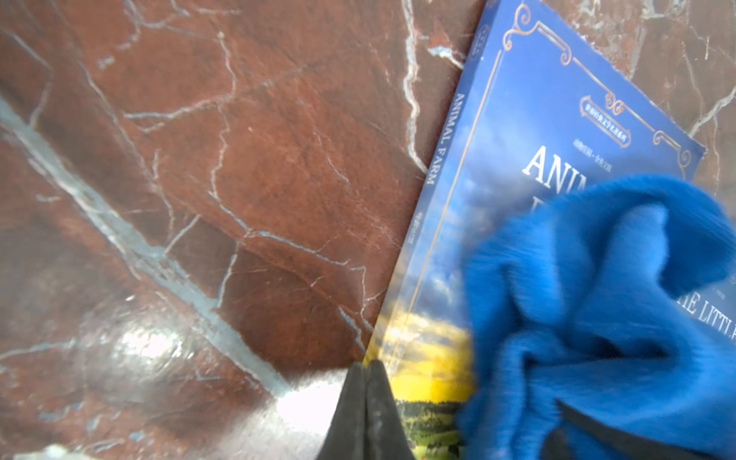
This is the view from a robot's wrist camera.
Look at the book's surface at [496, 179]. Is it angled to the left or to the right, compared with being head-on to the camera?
to the right
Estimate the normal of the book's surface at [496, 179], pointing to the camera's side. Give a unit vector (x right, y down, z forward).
(0.32, 0.11, -0.94)
